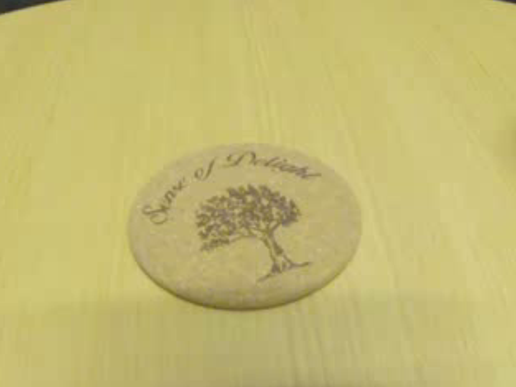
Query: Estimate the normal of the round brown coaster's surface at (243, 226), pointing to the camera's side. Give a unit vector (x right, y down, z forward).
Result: x=0.00, y=-0.68, z=-0.73
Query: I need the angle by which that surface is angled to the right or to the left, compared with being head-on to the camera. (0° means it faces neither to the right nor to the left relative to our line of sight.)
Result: to the left by 2°
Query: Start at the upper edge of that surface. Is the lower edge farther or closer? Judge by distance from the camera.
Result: closer
